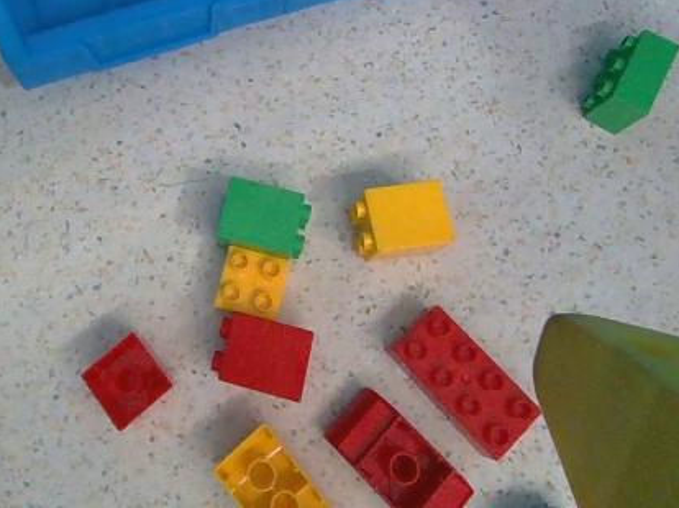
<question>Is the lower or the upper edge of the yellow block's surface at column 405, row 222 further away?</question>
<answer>the upper edge</answer>
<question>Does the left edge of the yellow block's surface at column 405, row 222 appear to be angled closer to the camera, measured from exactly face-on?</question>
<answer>yes</answer>
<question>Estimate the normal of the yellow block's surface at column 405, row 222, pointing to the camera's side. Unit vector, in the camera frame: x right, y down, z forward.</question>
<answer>(0.13, -0.15, -0.98)</answer>
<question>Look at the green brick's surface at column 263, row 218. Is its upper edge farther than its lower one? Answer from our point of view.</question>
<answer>yes</answer>
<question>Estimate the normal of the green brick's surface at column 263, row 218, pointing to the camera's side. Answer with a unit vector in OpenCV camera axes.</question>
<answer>(0.15, -0.15, -0.98)</answer>
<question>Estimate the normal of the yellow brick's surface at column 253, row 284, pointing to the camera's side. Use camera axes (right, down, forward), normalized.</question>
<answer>(0.16, -0.11, -0.98)</answer>
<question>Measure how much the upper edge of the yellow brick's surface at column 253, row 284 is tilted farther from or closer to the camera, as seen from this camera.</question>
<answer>4° farther from the camera</answer>
